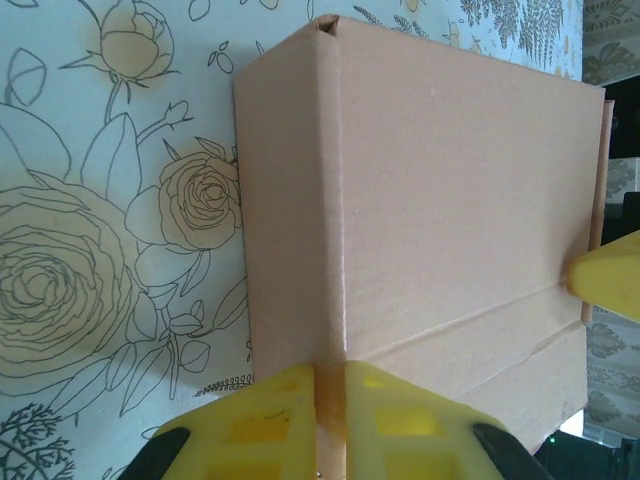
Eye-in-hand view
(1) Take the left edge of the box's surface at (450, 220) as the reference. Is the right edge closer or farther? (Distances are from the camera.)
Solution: farther
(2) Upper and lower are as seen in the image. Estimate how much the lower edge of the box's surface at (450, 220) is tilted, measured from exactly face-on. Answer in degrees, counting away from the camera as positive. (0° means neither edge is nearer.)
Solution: 7
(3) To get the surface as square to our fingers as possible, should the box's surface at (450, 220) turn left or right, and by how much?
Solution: turn it left by 38°
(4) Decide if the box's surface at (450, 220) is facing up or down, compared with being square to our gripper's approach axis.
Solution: up
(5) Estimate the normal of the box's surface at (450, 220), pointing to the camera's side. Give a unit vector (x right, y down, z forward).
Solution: [0.59, 0.10, -0.80]
